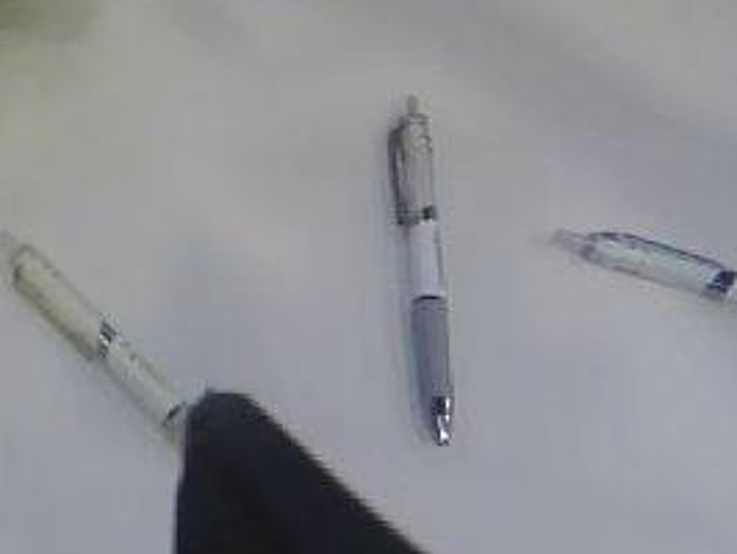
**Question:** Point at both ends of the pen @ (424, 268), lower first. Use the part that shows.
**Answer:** (442, 444) and (406, 98)

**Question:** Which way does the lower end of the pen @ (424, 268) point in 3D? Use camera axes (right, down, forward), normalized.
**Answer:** [0.05, 0.89, -0.46]

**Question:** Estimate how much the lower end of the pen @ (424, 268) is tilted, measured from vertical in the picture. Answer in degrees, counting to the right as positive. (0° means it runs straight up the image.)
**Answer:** 6

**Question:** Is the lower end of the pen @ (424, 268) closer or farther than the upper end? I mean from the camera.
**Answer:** closer

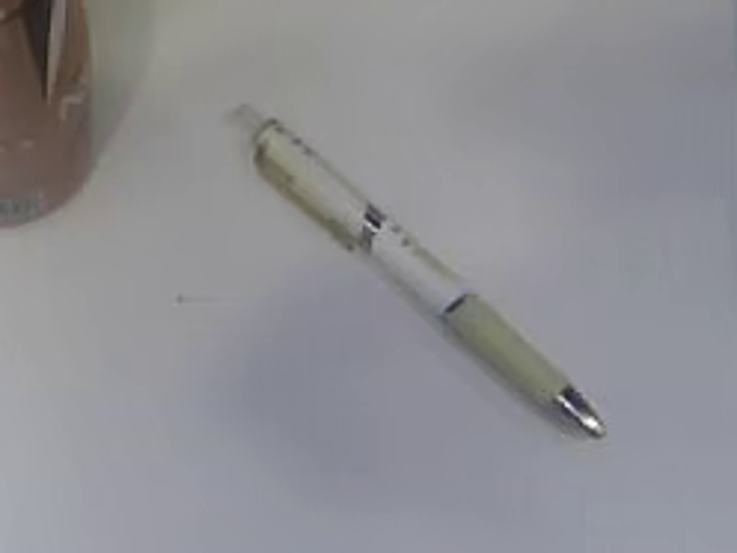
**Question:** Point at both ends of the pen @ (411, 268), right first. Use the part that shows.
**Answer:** (603, 436) and (234, 113)

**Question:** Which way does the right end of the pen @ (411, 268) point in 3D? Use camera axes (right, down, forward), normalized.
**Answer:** [0.70, 0.68, -0.22]

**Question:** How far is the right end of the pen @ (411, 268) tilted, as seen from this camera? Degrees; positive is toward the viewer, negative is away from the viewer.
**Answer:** 12

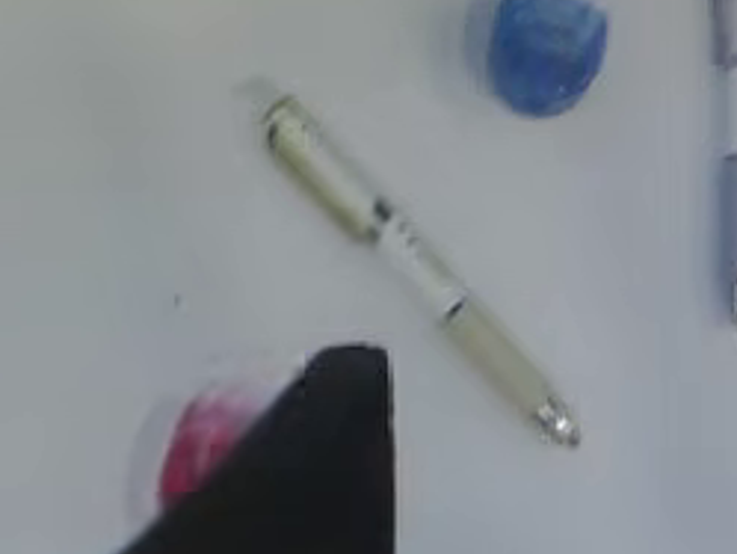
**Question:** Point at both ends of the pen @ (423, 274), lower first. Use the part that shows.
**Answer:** (578, 442) and (268, 108)

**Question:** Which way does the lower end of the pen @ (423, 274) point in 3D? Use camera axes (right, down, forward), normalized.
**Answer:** [0.68, 0.73, -0.09]

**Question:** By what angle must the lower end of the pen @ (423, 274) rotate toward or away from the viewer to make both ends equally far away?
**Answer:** turn it away from the viewer by 4 degrees

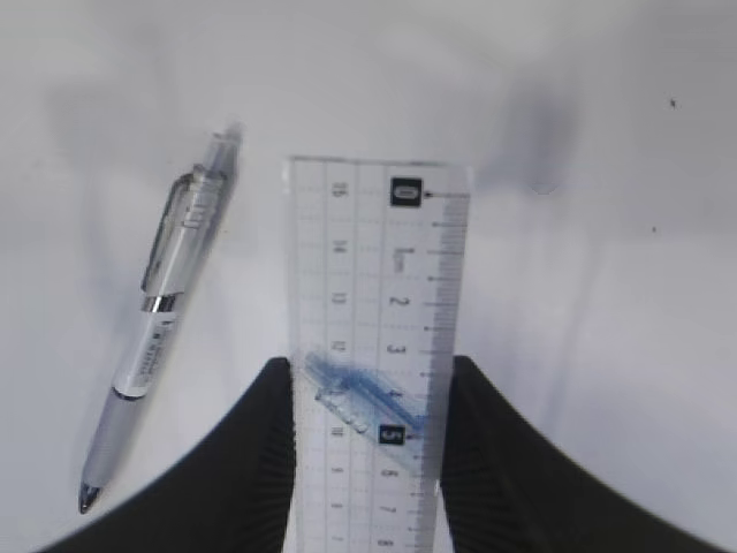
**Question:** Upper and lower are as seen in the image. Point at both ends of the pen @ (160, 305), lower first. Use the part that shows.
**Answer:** (84, 513) and (227, 123)

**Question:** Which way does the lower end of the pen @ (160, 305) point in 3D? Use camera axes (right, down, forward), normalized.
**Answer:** [-0.40, 0.88, 0.25]

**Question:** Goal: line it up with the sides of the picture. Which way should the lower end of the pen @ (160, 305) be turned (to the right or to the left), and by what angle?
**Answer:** turn it right by 20 degrees

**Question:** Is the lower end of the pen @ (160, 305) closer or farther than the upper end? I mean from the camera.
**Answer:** farther

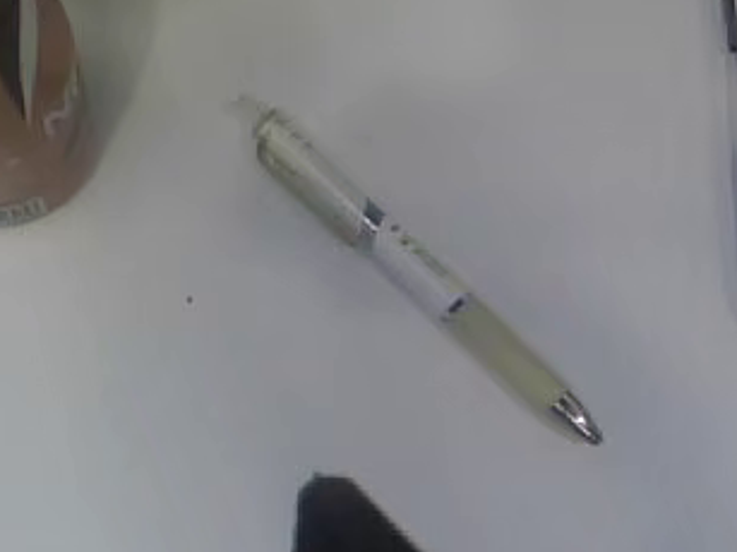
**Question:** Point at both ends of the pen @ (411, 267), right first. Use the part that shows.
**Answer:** (601, 442) and (237, 106)

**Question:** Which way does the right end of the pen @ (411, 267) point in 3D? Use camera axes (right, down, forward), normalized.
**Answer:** [0.71, 0.69, -0.14]

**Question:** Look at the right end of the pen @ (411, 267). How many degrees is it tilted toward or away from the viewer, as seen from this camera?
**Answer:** toward by 7 degrees

